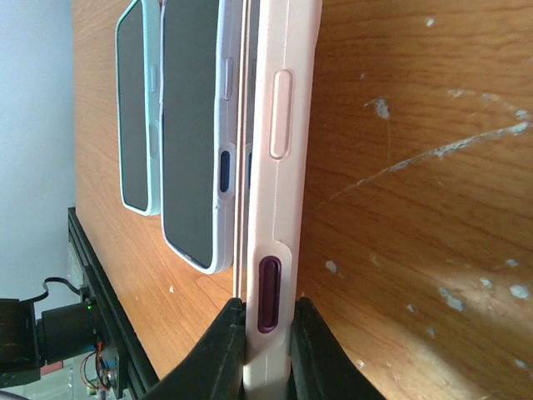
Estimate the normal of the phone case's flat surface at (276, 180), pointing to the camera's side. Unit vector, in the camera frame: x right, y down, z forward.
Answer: [0.07, 0.15, -0.99]
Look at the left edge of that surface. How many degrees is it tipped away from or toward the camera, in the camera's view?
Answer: toward by 6°
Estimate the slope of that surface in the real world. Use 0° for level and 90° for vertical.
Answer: 55°
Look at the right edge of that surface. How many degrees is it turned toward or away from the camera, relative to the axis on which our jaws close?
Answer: away by 5°
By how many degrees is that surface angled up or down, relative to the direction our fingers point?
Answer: up by 19°
